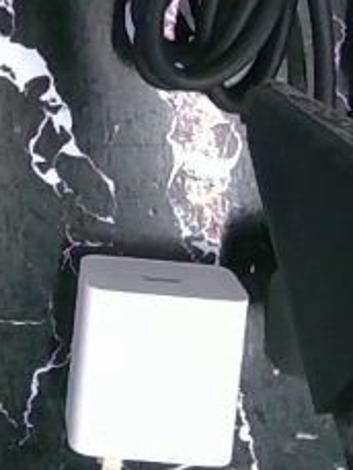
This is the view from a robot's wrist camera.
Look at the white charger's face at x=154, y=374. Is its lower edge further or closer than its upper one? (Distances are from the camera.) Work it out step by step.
Normal (right, down, forward): x=0.14, y=0.31, z=-0.94
Result: Further.
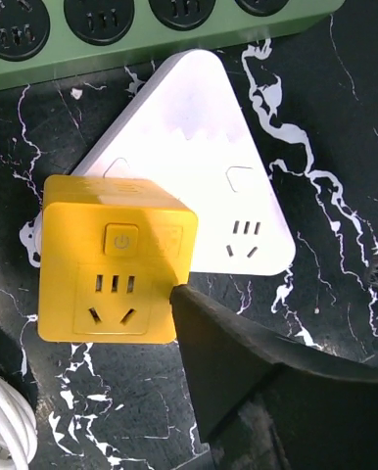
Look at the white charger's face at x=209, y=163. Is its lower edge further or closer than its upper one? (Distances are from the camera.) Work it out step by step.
Normal (right, down, forward): x=0.33, y=0.30, z=-0.89
Result: Further.
